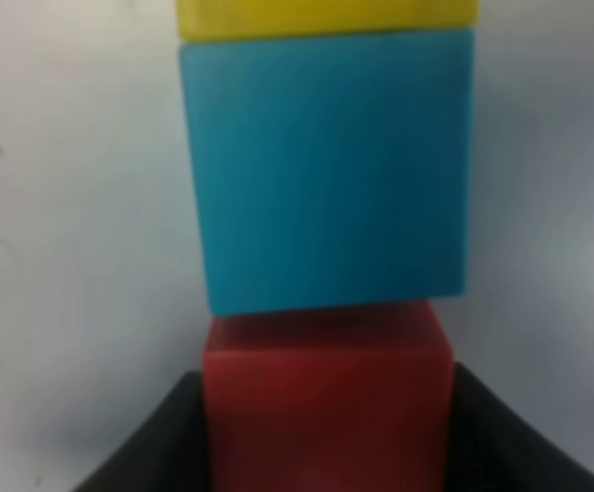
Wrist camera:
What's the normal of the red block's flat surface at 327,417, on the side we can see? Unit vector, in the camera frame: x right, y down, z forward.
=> (0.02, 0.25, -0.97)
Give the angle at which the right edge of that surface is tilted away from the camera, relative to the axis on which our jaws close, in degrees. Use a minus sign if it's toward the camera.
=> 0
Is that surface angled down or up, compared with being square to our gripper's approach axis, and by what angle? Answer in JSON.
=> {"direction": "up", "degrees": 8}
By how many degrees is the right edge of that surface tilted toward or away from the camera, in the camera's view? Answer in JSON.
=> {"direction": "away", "degrees": 4}
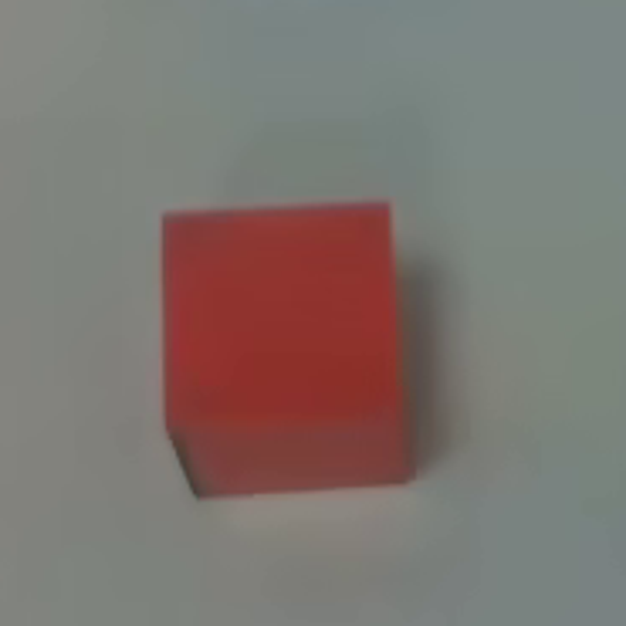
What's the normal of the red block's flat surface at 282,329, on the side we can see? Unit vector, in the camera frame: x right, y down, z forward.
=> (-0.10, -0.36, -0.93)
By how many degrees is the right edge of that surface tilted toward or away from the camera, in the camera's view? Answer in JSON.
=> {"direction": "toward", "degrees": 7}
